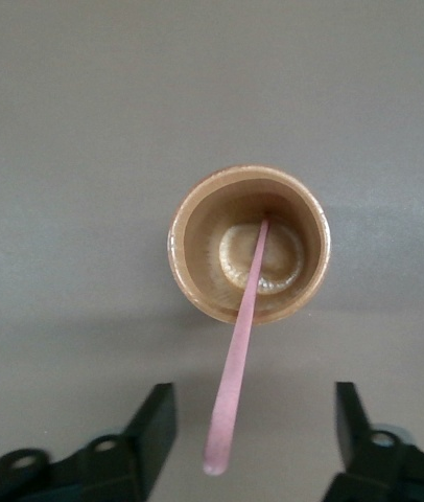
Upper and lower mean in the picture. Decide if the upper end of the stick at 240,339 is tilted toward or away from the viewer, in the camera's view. Away from the viewer.
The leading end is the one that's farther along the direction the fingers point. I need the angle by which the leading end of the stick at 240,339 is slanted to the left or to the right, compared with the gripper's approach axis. 2° to the right.
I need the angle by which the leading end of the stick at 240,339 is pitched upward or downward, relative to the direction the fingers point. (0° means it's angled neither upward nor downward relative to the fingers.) 14° upward.
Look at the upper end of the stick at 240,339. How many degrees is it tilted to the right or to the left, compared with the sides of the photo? 12° to the right.
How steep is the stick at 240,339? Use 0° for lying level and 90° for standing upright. 67°.
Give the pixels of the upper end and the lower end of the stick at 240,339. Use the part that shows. 266,220 and 211,475
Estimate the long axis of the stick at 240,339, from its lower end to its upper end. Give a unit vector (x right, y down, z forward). x=0.18, y=-0.35, z=0.92
